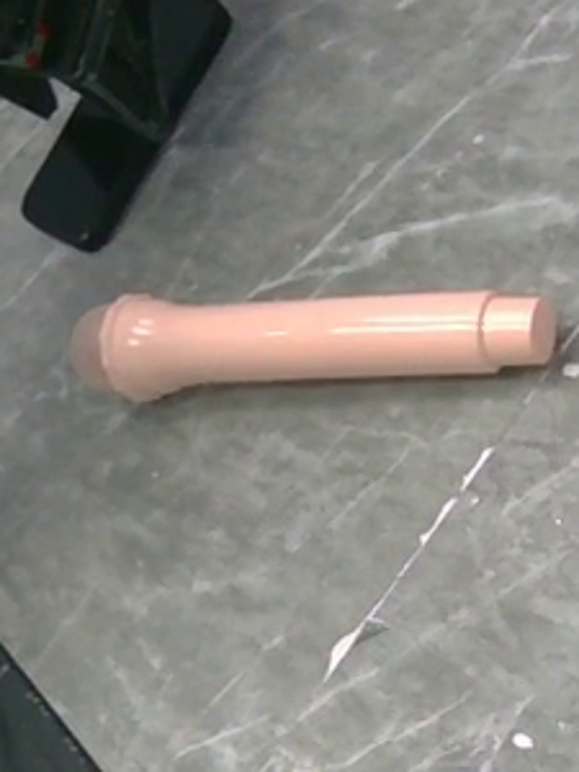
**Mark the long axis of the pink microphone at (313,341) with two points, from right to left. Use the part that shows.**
(554,330) and (72,352)

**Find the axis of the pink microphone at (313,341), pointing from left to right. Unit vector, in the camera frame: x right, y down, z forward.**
[0.83, -0.02, -0.56]

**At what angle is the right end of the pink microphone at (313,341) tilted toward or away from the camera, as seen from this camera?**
toward by 34°

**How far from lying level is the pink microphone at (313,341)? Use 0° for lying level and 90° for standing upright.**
4°

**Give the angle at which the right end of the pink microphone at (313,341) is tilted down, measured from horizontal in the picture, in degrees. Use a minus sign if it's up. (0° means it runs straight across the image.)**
-3

